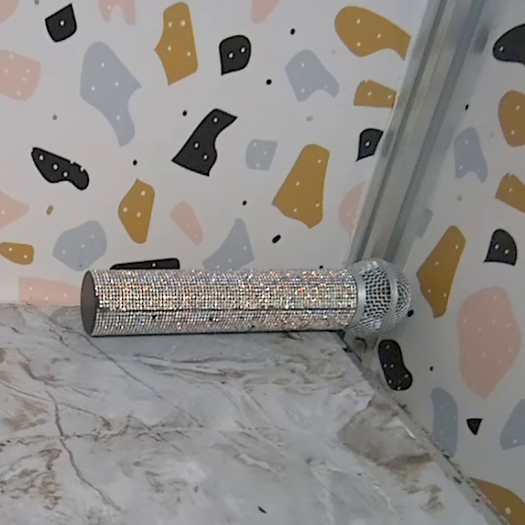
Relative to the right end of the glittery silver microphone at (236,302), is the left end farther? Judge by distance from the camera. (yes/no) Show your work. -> Ends: left (81,302); right (409,302)
Axis, right to left (right, down, forward): (-0.88, -0.04, -0.48)
Result: no
